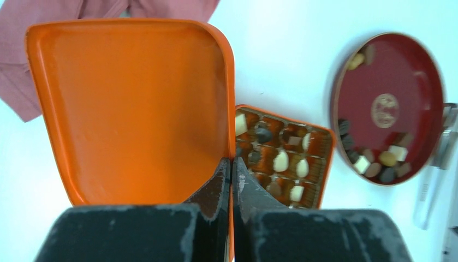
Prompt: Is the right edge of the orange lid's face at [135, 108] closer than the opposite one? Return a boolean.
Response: true

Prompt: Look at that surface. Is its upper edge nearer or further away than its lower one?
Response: nearer

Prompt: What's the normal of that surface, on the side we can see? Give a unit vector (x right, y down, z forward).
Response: [-0.17, 0.34, -0.93]

